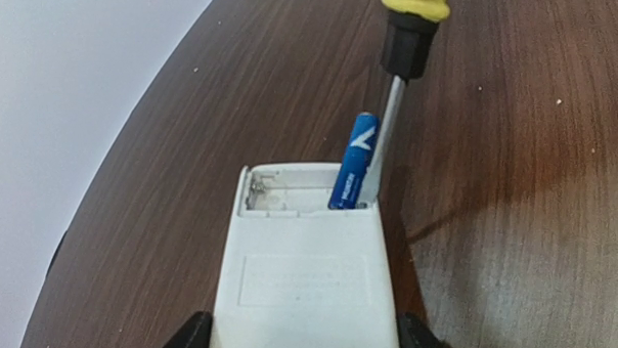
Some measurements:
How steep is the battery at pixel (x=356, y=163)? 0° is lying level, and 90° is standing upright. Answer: 2 deg.
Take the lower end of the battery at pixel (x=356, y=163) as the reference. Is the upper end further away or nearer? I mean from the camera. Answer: Further away.
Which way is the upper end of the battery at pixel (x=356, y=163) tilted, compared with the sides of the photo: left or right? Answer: Right.
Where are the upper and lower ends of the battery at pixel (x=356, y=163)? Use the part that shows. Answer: (x=374, y=114) and (x=338, y=211)
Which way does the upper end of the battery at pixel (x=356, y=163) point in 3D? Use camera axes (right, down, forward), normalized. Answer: (0.37, -0.88, 0.31)
